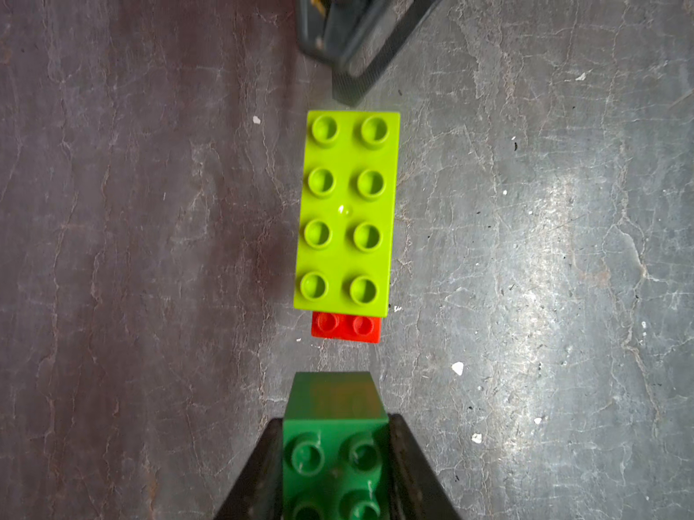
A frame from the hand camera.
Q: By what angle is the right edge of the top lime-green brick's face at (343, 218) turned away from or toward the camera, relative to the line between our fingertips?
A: toward by 6°
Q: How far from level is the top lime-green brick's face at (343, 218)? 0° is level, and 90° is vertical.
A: 1°
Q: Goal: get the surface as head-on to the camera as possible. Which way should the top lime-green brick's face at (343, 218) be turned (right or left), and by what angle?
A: turn it right by 4°
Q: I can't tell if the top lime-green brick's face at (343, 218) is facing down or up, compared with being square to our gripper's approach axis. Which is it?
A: up
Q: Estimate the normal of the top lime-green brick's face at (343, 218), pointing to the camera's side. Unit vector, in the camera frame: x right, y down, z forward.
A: x=-0.06, y=-0.04, z=-1.00
